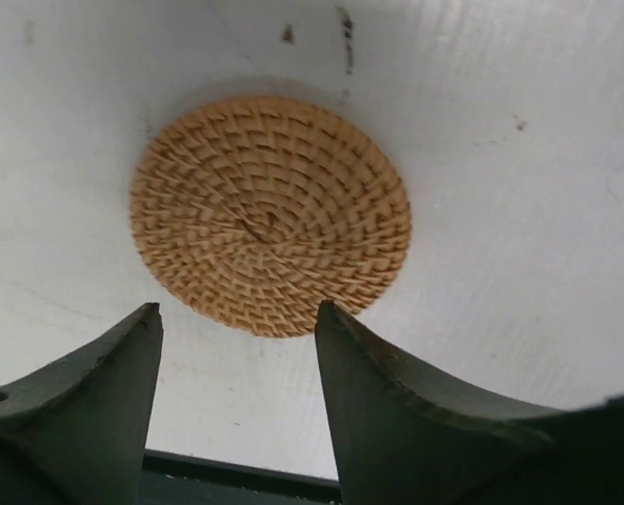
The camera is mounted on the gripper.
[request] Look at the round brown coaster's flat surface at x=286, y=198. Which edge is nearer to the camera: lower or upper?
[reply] upper
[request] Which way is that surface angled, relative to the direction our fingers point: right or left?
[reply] left
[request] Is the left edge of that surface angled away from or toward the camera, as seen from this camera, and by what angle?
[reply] 4 deg away
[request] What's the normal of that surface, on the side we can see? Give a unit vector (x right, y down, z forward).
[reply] [-0.02, 0.57, -0.82]
